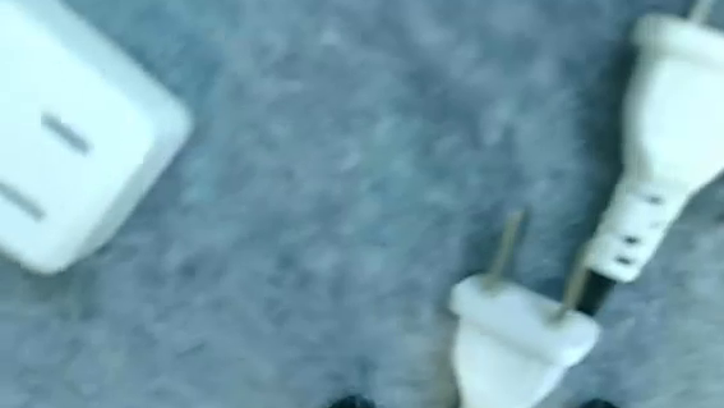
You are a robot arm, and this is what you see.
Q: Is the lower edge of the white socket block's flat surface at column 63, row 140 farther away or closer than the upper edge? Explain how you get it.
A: Normal (right, down, forward): [-0.03, 0.25, -0.97]
Result: Farther away.
